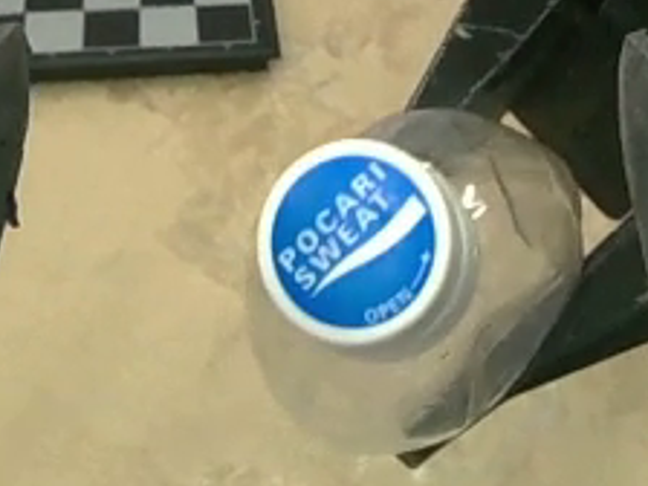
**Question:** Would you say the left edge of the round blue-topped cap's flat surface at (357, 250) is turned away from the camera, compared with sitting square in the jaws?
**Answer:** yep

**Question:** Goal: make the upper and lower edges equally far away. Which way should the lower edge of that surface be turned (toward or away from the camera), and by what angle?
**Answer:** turn it away from the camera by 6 degrees

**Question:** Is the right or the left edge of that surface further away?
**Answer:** left

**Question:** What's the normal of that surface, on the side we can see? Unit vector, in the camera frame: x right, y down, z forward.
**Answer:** x=-0.26, y=-0.10, z=-0.96

